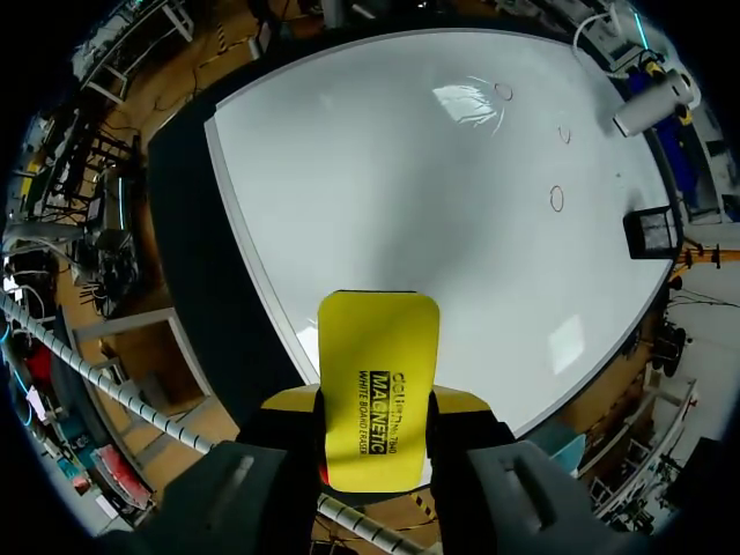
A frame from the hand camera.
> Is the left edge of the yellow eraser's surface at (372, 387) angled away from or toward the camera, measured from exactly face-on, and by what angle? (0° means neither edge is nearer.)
away from the camera by 1 deg
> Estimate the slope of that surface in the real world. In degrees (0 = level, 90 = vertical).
5 deg
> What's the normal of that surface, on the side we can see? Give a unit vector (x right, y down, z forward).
x=-0.03, y=-0.05, z=-1.00
